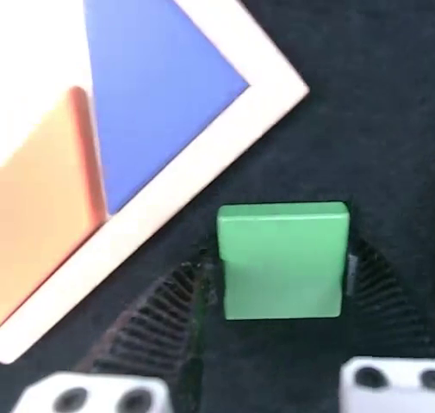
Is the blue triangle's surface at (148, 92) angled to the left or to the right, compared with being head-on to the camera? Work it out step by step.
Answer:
Normal (right, down, forward): [-0.13, 0.37, -0.92]
Result: To the left
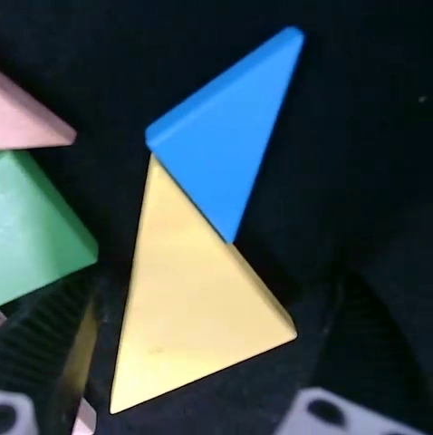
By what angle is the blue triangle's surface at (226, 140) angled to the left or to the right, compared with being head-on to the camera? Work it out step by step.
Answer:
Normal (right, down, forward): [0.18, 0.60, -0.78]
Result: To the right by 13°
